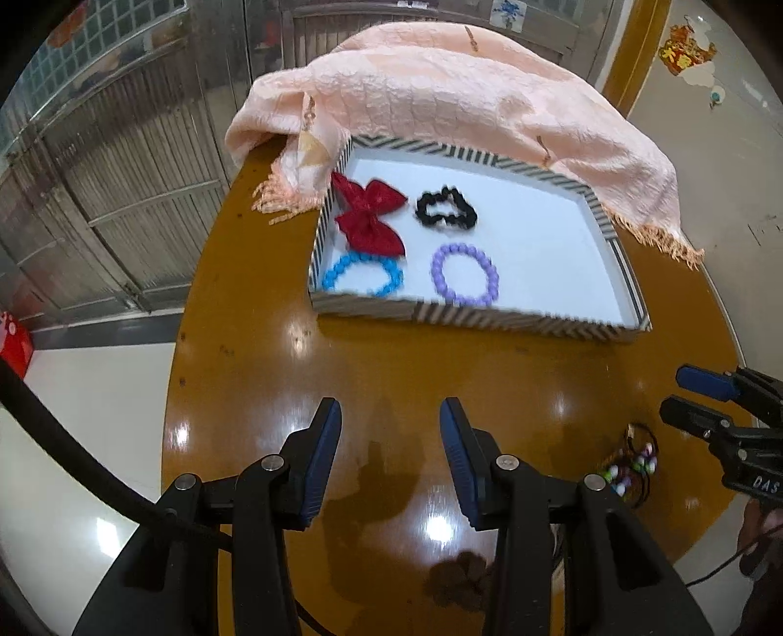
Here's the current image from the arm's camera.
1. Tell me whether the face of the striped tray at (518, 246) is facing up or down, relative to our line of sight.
Up.
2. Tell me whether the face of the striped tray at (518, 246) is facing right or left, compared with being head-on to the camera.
Right.
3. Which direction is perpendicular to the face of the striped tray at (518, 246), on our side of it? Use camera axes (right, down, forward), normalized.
[0.10, -0.46, -0.88]
